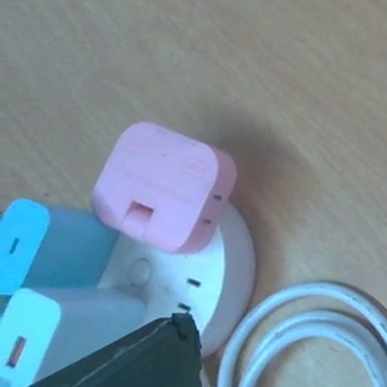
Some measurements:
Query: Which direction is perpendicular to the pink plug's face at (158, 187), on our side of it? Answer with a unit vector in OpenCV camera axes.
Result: x=-0.59, y=-0.17, z=-0.79
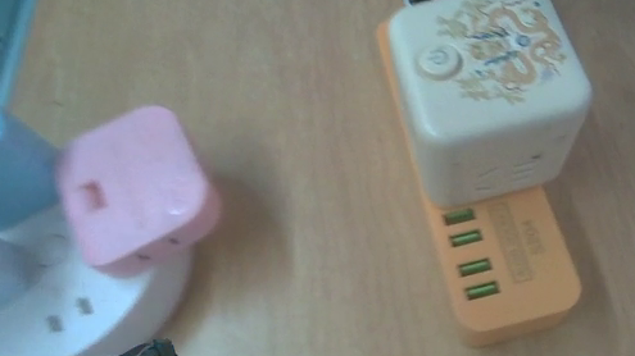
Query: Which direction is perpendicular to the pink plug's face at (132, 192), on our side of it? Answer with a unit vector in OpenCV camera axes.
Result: x=-0.23, y=-0.46, z=-0.86
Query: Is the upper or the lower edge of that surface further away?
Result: The upper edge
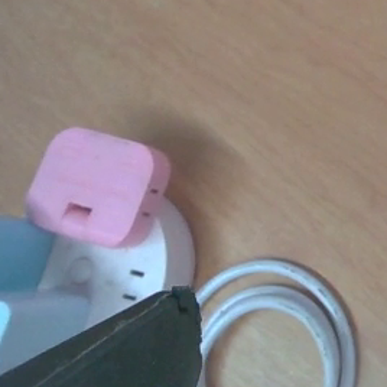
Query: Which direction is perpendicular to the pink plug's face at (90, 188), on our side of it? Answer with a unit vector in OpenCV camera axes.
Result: x=-0.50, y=-0.14, z=-0.86
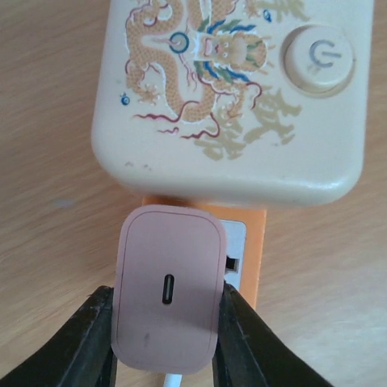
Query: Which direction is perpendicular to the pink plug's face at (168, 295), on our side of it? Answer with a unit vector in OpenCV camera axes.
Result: x=0.08, y=-0.03, z=-1.00
